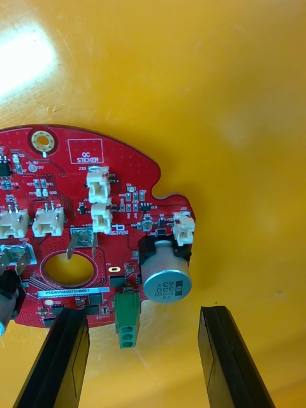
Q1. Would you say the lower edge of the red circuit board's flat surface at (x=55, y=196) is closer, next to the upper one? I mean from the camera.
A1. nope

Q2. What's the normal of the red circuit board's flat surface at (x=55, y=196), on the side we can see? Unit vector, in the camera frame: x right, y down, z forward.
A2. x=0.12, y=0.53, z=-0.84

